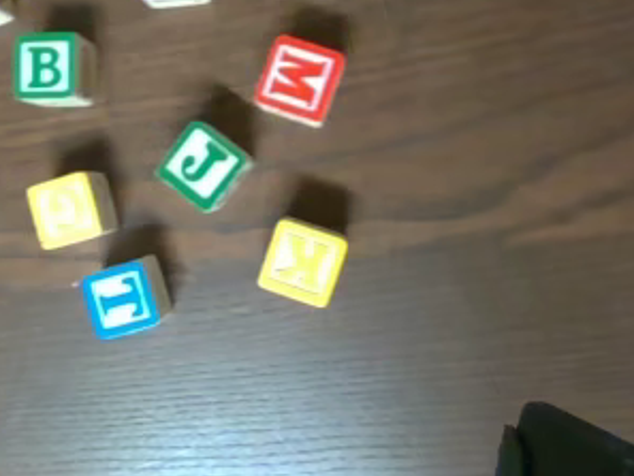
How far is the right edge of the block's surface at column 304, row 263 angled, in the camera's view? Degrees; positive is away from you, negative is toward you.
-2
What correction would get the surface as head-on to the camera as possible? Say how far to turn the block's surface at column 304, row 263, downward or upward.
turn it up by 6 degrees
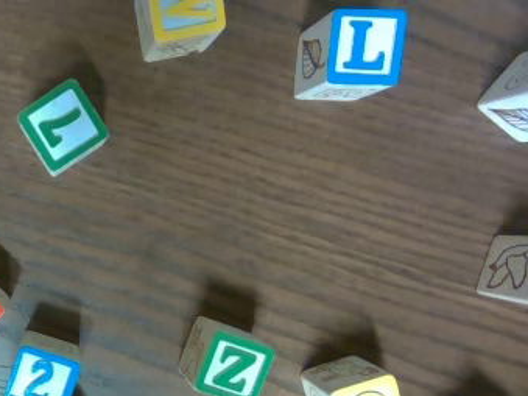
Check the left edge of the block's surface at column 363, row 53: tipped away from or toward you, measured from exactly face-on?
toward
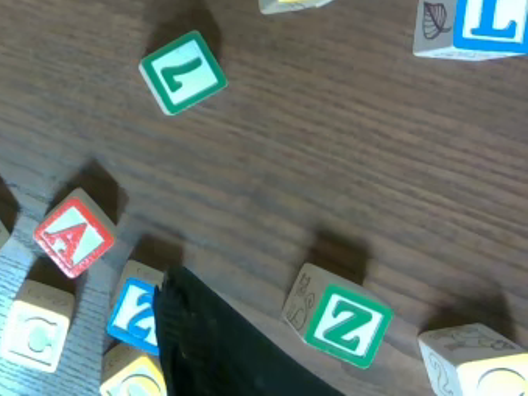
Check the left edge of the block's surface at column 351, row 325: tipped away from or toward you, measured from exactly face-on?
toward
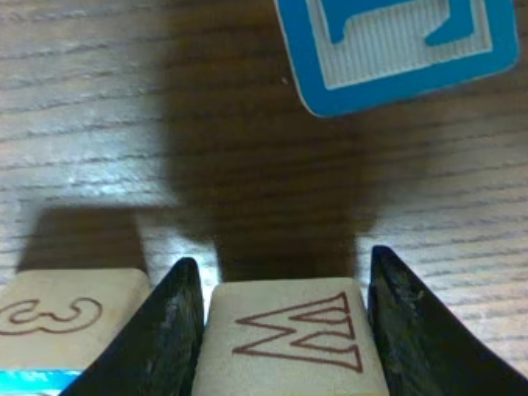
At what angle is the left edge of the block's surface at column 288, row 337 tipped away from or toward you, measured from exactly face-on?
away by 5 degrees
